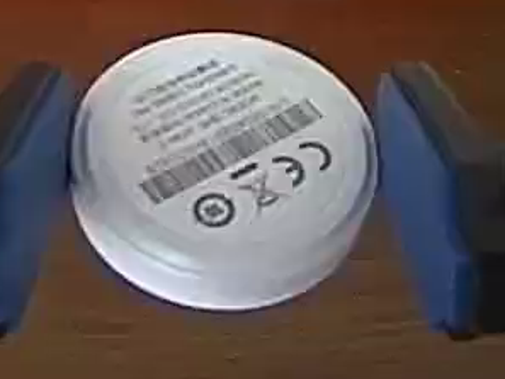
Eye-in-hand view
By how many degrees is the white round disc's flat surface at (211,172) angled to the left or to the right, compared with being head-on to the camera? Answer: 3 degrees to the right
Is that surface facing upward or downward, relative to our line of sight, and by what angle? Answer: 36 degrees upward
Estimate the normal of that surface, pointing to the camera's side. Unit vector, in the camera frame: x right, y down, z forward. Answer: [0.07, -0.58, -0.82]
